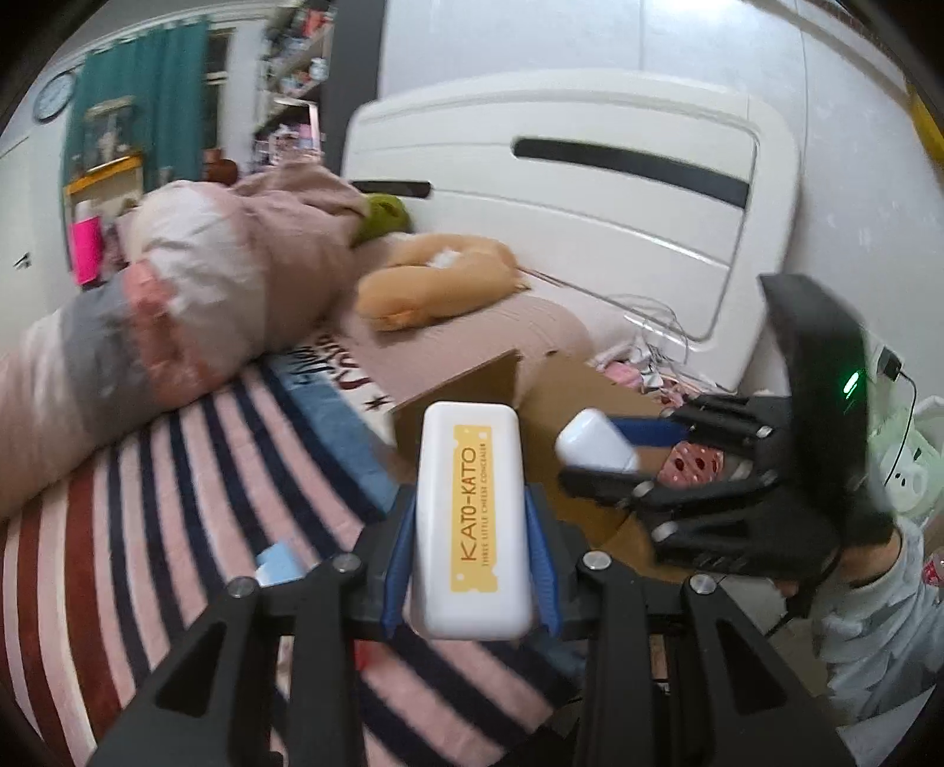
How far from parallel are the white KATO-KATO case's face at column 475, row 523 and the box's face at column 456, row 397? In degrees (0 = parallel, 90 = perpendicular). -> 73 degrees.
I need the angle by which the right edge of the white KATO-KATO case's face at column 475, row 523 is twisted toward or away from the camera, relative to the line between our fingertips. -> 4 degrees away from the camera.
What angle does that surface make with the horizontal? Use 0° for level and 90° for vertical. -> 19 degrees.
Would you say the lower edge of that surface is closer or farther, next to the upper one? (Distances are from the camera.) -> Closer.
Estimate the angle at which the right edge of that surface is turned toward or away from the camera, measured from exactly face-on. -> 6 degrees away from the camera.
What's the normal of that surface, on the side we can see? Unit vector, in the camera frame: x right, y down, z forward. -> (0.09, -0.60, -0.79)
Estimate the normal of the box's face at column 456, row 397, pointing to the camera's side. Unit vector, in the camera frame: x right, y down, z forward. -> (0.66, 0.43, -0.62)
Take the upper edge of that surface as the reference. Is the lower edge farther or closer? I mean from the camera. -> Farther.
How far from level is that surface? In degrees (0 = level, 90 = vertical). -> 89 degrees.
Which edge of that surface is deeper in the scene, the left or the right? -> The right edge.
